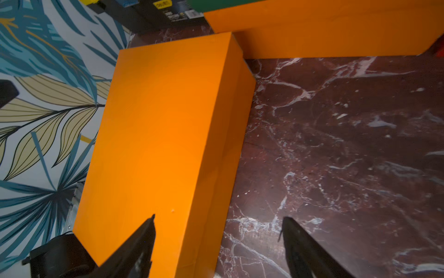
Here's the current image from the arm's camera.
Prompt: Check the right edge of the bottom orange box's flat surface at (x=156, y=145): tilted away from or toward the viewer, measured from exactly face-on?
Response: Toward the viewer

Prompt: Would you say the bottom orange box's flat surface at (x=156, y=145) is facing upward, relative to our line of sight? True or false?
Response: True

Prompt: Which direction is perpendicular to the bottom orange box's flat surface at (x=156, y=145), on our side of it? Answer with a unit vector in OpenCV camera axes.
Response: [-0.46, -0.15, -0.87]

